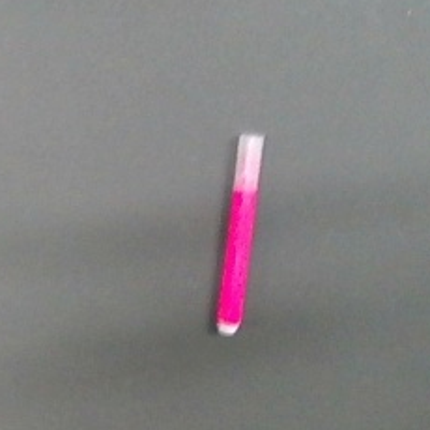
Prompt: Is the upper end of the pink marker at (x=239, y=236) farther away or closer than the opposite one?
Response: closer

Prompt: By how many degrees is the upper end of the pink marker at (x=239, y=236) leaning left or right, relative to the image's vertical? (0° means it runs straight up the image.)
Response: 7 degrees right

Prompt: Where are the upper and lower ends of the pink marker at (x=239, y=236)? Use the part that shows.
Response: (x=251, y=133) and (x=227, y=335)

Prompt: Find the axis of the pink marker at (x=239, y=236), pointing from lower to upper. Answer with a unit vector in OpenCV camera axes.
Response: (0.09, -0.99, -0.12)

